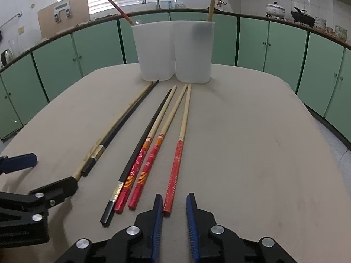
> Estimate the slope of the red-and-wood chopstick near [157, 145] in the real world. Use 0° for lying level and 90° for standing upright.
1°
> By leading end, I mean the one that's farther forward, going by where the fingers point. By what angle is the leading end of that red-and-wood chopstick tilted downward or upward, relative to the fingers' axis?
31° upward
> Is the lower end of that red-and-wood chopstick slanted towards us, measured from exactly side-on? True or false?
true
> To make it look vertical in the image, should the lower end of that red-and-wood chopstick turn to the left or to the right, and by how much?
turn it 25° to the right
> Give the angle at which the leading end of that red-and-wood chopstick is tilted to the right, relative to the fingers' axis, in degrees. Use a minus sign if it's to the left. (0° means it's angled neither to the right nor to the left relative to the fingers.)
16
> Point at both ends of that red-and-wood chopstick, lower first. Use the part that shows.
[129, 208] and [186, 84]
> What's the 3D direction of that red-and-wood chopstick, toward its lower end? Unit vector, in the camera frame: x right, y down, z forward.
(-0.23, 0.59, -0.77)
